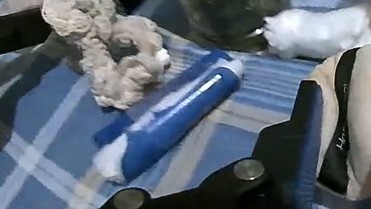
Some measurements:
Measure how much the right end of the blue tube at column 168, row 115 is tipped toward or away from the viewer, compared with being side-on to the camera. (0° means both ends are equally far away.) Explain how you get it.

Ends: right column 237, row 56; left column 100, row 173
Axis, left to right (right, down, forward): x=0.76, y=-0.64, z=0.11
Result: 4 degrees away from the viewer

